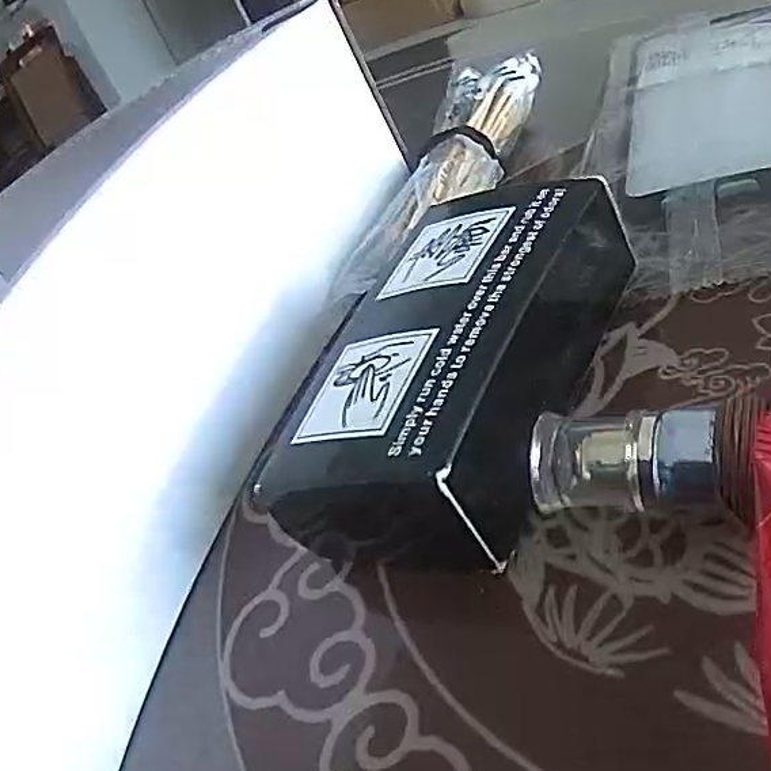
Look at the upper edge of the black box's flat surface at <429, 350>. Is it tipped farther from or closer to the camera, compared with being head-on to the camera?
Farther.
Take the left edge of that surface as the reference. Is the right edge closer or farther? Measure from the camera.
Closer.
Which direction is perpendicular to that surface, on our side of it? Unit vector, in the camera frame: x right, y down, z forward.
[-0.51, -0.67, -0.54]
